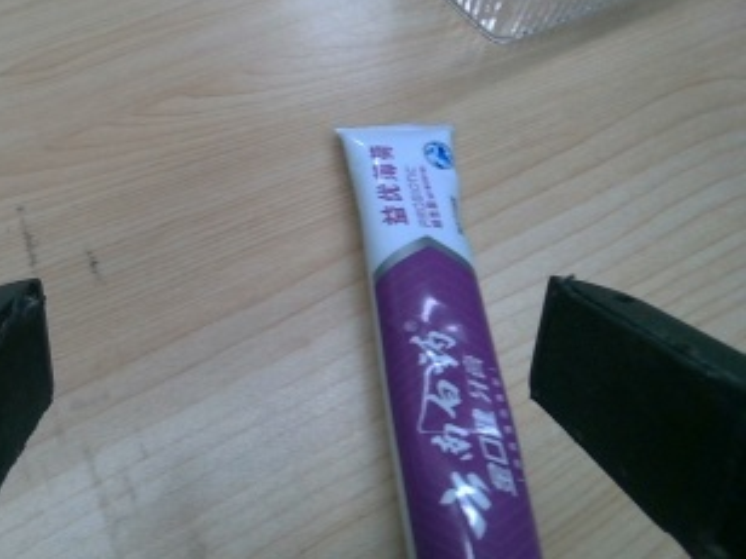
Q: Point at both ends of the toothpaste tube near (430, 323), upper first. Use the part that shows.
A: (390, 115) and (474, 558)
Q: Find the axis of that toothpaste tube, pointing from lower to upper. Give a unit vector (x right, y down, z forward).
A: x=-0.11, y=-0.86, z=0.50
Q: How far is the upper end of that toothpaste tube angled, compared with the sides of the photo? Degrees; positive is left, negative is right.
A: 11
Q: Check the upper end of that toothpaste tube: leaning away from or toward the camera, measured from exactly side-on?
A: away from the camera
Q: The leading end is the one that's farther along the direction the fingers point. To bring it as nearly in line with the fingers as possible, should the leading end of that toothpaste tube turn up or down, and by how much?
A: turn it 40° down
